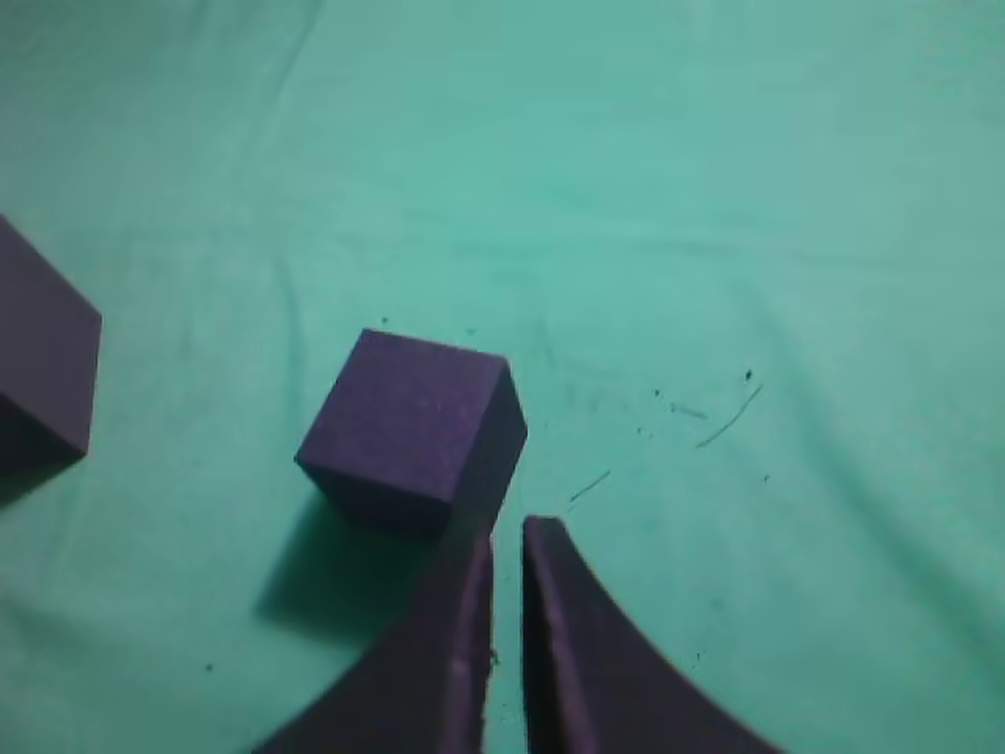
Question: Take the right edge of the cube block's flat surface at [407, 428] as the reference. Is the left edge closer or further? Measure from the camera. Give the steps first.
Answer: Normal (right, down, forward): [-0.16, -0.55, -0.82]
Result: further

